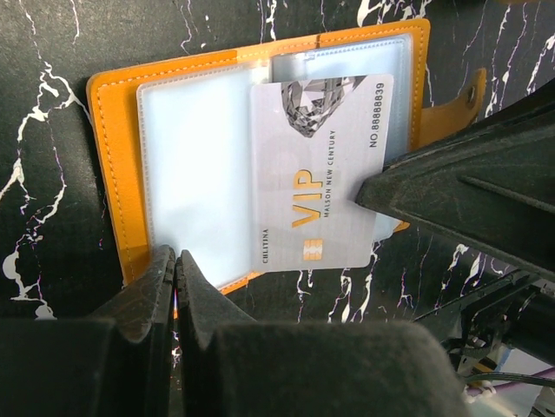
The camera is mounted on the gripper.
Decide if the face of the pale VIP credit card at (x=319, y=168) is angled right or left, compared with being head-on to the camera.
right
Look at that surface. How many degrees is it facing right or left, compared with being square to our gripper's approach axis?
right by 4°
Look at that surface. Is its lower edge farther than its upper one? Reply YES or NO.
YES
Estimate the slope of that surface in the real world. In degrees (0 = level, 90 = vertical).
26°
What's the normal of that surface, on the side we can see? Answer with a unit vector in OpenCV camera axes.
x=0.29, y=0.41, z=-0.86
